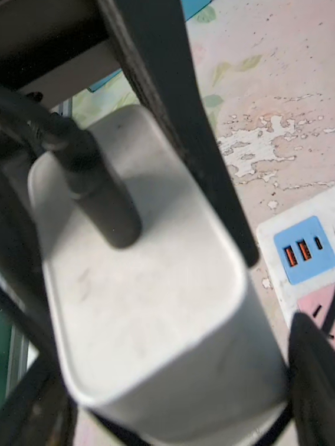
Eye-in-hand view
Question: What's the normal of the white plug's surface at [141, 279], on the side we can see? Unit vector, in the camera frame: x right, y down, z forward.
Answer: x=-0.33, y=-0.46, z=-0.82

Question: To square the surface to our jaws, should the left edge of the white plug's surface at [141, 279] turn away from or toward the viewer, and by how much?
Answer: turn it 19 degrees toward the viewer

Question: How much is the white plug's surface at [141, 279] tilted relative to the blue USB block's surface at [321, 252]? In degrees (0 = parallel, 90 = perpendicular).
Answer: 14 degrees

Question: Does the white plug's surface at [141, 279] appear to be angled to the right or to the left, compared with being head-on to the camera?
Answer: left

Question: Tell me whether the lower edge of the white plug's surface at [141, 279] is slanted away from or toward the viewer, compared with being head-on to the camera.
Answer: toward

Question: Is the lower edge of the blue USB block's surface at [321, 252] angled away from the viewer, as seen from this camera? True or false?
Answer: false

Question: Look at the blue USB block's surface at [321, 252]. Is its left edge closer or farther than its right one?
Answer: farther

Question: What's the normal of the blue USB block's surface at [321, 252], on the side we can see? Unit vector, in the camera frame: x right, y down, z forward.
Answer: x=-0.54, y=-0.32, z=-0.78

